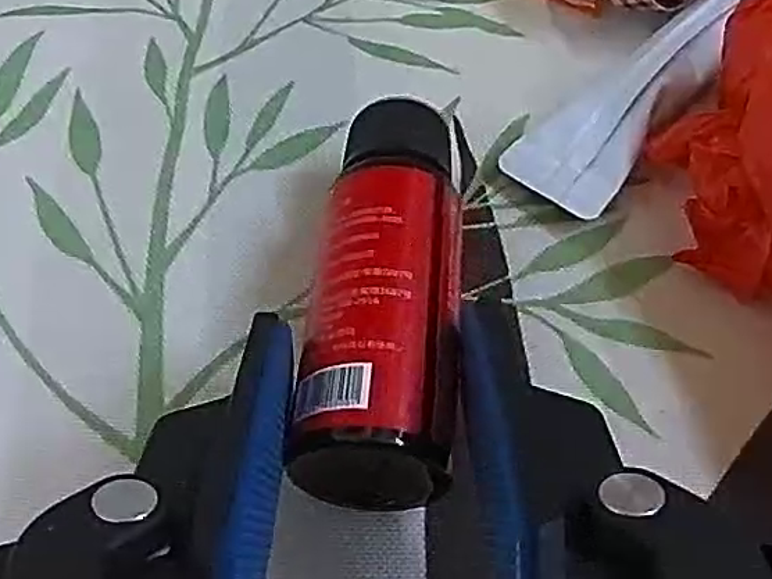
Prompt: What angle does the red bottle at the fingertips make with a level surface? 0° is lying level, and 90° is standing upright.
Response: 6 degrees

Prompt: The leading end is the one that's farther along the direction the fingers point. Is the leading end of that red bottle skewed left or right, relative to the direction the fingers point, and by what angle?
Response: 6 degrees right

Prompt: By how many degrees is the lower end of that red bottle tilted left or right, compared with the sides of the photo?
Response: 6 degrees left

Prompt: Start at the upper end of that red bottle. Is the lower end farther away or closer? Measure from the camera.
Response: closer

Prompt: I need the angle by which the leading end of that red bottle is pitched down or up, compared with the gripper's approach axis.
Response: 25 degrees up

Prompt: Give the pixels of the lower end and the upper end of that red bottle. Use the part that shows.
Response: (365, 510) and (406, 97)

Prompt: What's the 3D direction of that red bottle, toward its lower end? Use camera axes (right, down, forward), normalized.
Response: (-0.08, 0.78, -0.62)

